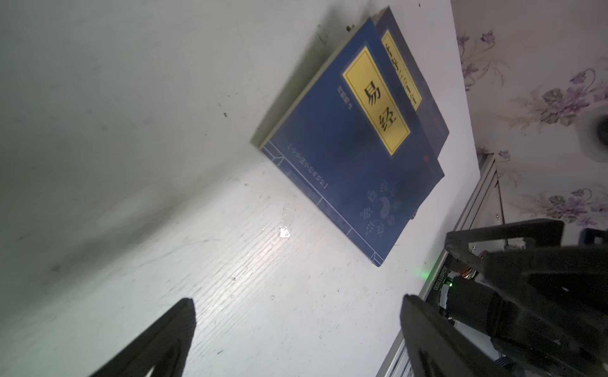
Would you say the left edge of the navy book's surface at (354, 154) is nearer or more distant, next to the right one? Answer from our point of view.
nearer
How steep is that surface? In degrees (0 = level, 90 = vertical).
7 degrees
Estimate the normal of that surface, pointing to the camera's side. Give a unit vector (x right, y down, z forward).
x=0.51, y=0.16, z=-0.84
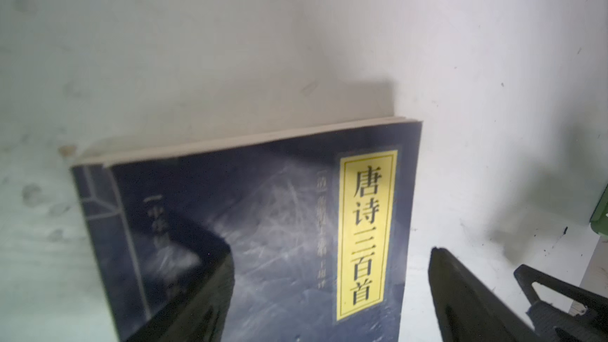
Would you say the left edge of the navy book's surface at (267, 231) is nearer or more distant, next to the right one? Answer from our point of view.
nearer
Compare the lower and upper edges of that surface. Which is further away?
the lower edge
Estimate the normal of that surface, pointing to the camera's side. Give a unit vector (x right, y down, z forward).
x=0.33, y=0.41, z=-0.85
